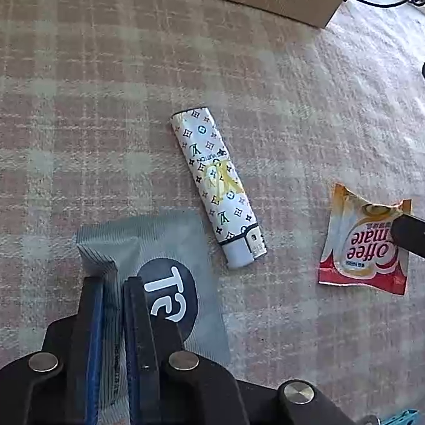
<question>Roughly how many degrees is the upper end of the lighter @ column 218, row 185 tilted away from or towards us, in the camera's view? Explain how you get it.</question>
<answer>Ends: upper column 184, row 109; lower column 250, row 263
Axis, lower to upper (right, down, forward): (-0.38, -0.92, 0.06)
Result: Away from us by 7°.</answer>
